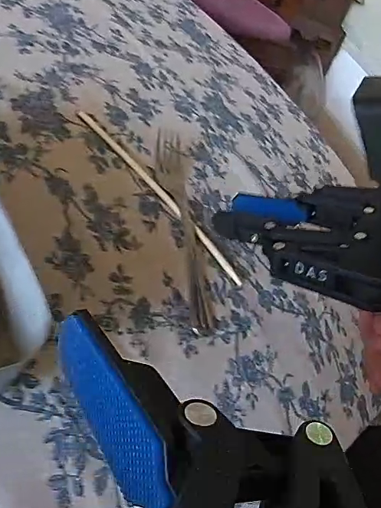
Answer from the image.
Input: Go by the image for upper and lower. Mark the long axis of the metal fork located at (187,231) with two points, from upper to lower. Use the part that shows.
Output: (163,130) and (203,334)
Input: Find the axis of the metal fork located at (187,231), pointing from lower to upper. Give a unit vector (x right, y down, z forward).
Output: [-0.17, -0.81, 0.56]
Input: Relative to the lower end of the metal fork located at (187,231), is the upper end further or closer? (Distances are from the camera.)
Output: Further.
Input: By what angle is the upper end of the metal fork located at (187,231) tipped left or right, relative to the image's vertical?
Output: 11° left.
